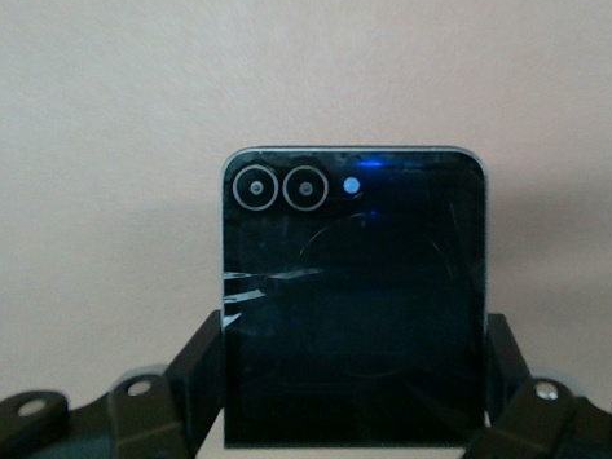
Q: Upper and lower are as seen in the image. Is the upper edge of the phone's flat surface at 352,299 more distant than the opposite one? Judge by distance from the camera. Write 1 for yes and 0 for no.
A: 0
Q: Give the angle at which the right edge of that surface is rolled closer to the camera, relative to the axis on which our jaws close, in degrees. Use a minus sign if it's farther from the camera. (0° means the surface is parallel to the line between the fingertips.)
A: -1
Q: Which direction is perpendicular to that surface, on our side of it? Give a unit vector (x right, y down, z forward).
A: [-0.14, 0.12, -0.98]
